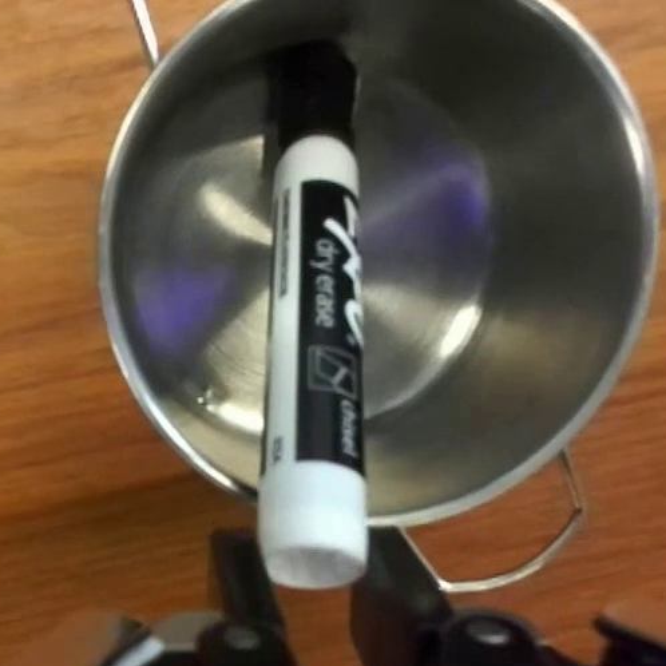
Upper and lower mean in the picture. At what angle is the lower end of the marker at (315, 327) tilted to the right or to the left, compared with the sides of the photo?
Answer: 1° left.
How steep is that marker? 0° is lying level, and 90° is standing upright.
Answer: 38°.
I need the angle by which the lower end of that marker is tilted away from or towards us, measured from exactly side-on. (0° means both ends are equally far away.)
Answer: 37° towards.
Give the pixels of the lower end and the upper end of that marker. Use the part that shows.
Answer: (311, 589) and (319, 42)
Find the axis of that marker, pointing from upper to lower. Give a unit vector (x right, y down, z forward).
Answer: (0.01, 0.83, -0.55)
